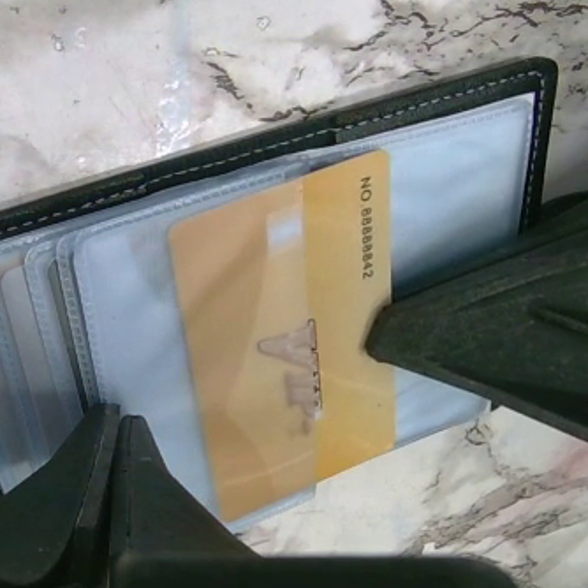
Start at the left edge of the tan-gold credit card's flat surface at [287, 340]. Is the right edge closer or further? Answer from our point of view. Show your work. Normal (right, down, forward): [0.52, 0.37, -0.77]
Result: further
